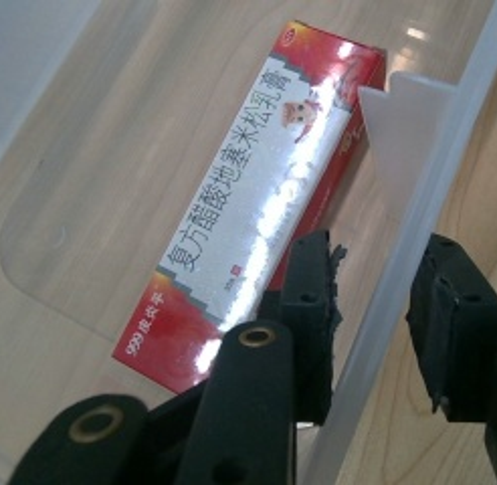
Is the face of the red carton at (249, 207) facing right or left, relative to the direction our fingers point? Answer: Left
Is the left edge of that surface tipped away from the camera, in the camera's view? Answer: Yep
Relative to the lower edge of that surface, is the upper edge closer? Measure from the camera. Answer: Nope
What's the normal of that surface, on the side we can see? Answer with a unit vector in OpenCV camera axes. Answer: [-0.30, -0.19, -0.93]
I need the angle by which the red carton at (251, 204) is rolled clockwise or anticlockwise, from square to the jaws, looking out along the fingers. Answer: 31° clockwise
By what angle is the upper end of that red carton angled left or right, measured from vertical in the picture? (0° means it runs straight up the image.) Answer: 30° right
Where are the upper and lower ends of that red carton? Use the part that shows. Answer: (352, 31) and (150, 379)
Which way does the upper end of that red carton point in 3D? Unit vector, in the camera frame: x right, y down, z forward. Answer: [0.49, -0.87, 0.03]
